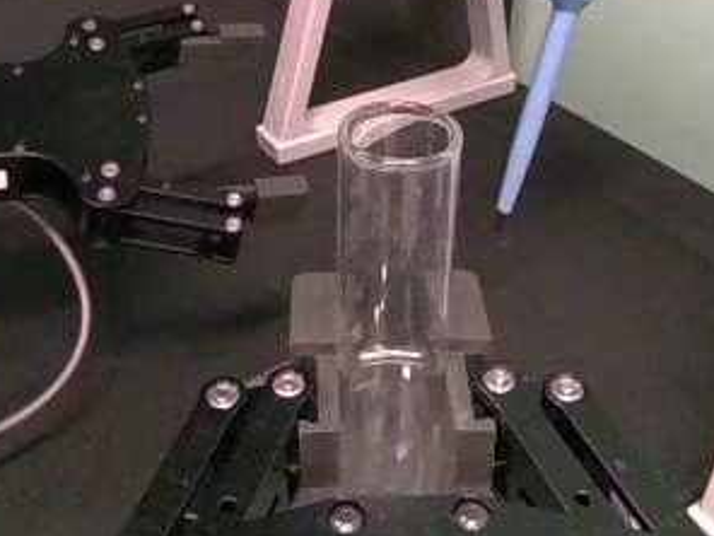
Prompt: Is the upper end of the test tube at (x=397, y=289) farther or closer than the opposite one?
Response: Closer.

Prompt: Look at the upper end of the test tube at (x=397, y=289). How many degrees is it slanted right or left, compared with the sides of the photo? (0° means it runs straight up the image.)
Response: 1° right.

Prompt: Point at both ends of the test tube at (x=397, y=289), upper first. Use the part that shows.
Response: (x=400, y=102) and (x=393, y=495)

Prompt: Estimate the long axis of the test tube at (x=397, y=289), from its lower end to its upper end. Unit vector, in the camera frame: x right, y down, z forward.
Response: x=0.01, y=-0.90, z=-0.44

